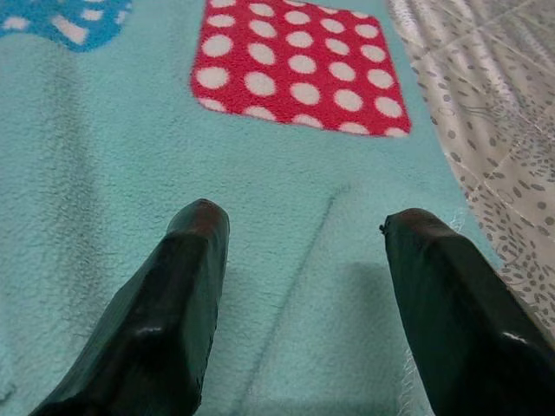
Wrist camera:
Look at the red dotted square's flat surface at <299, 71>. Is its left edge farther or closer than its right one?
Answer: closer
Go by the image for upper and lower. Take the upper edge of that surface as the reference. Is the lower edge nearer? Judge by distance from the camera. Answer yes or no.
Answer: yes
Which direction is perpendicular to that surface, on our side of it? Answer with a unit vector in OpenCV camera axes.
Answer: x=0.24, y=-0.56, z=-0.79
